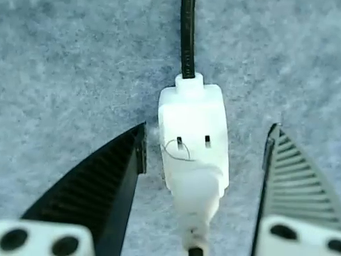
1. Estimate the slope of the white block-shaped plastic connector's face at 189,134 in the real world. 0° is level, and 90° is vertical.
20 degrees.
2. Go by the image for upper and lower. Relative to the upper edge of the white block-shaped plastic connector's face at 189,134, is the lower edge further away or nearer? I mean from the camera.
Further away.
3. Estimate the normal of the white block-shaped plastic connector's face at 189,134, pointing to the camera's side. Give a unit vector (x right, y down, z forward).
[-0.04, 0.28, -0.96]
